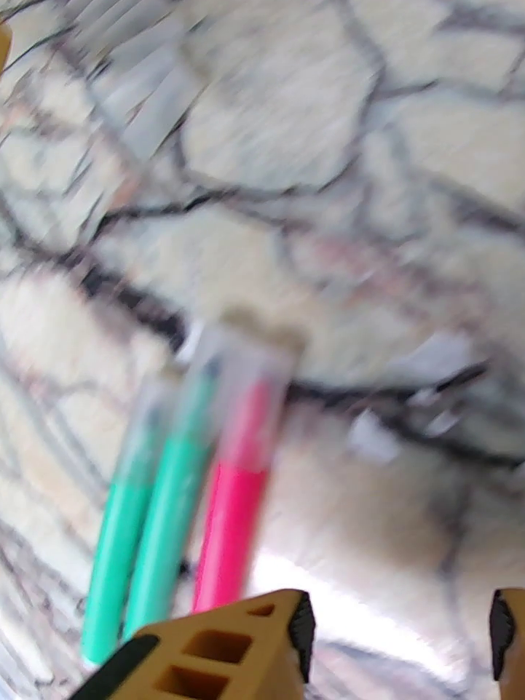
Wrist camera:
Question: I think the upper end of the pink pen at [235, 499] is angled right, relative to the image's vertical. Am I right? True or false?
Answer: True

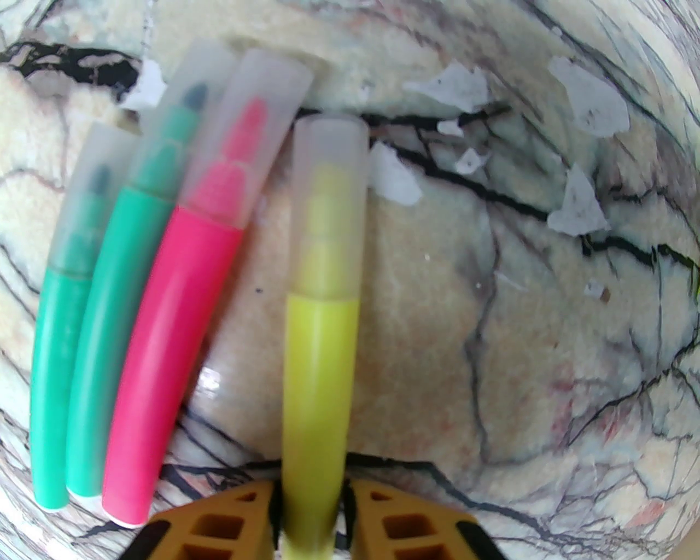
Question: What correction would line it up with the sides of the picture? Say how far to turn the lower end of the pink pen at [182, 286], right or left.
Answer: Turn it 19 degrees right

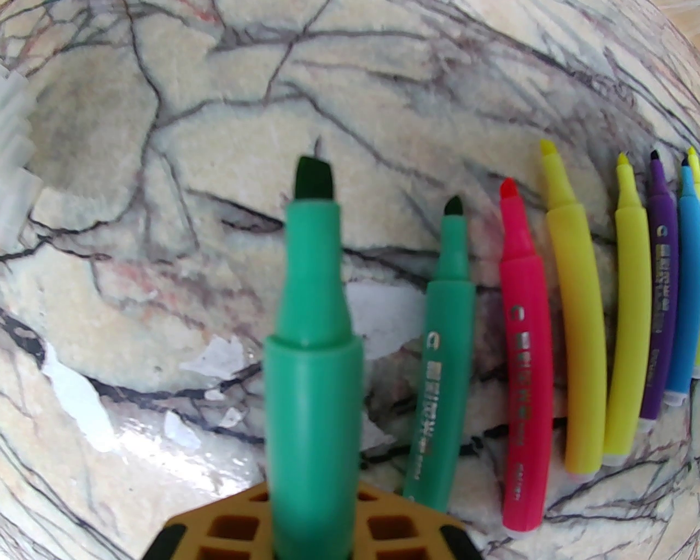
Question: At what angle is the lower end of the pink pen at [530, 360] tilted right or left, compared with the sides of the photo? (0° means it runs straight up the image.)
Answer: 2 degrees right

